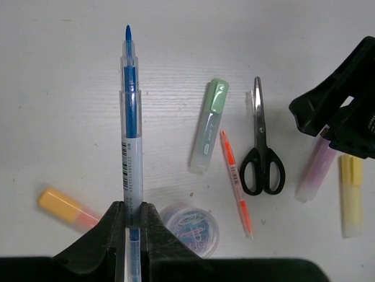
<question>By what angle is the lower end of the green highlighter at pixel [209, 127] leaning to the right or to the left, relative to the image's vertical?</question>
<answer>14° left</answer>
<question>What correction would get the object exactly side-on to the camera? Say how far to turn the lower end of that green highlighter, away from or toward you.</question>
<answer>turn it 15° away from me</answer>
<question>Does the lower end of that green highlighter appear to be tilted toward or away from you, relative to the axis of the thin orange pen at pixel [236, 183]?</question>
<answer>toward</answer>
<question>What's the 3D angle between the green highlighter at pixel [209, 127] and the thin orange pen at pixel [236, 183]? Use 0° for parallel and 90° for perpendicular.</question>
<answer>32°</answer>
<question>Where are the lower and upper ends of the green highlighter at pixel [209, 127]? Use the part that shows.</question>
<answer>[197, 173] and [221, 79]</answer>
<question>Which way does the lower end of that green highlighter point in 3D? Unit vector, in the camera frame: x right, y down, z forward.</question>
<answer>[-0.24, 0.95, -0.19]</answer>
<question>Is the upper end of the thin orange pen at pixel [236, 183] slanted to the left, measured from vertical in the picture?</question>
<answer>yep</answer>
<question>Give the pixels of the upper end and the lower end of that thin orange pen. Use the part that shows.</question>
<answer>[222, 131] and [250, 238]</answer>
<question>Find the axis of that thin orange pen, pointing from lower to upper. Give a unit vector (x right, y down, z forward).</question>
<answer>[-0.27, -0.96, 0.01]</answer>
